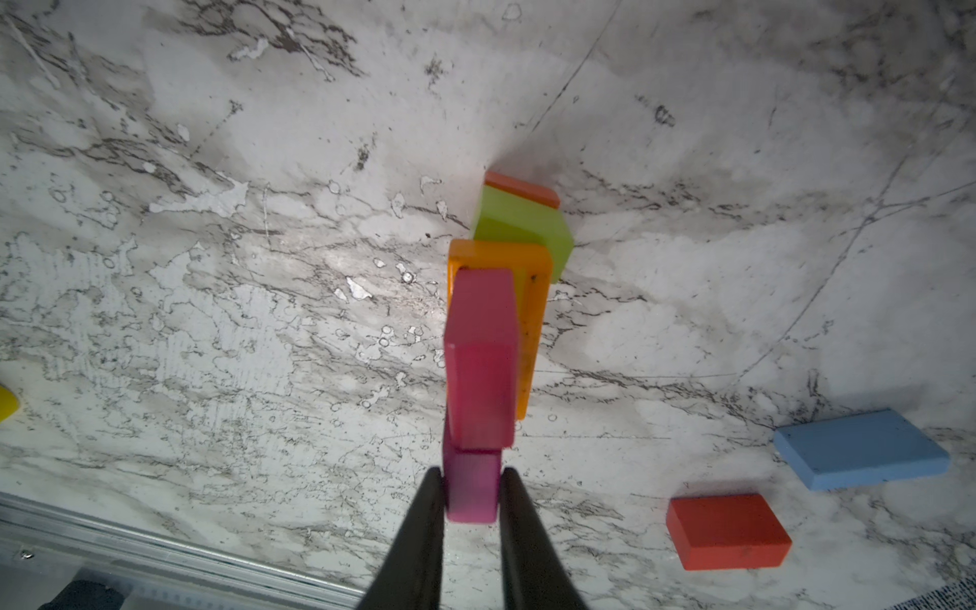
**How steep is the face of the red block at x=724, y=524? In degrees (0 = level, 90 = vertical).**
89 deg

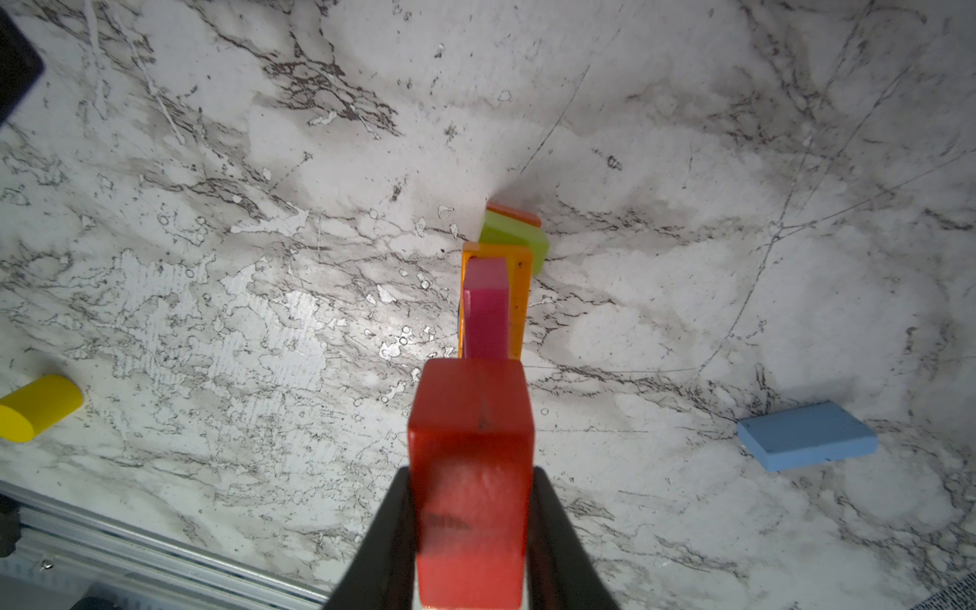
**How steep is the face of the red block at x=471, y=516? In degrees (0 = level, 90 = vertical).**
6 deg

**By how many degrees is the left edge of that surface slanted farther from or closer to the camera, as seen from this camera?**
farther by 4 deg

